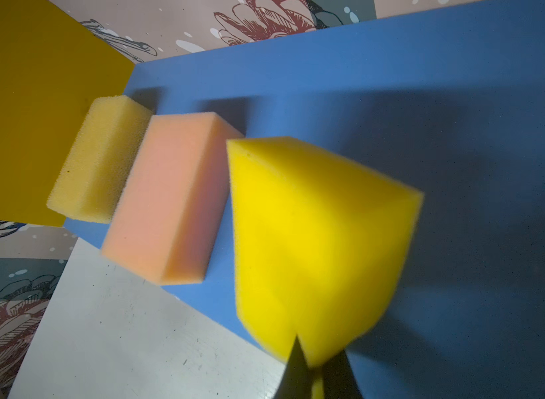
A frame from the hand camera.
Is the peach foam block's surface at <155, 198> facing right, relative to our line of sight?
no
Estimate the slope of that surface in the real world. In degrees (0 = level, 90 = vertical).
1°
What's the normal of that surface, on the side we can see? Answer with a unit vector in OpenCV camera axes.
x=-0.55, y=-0.25, z=-0.79
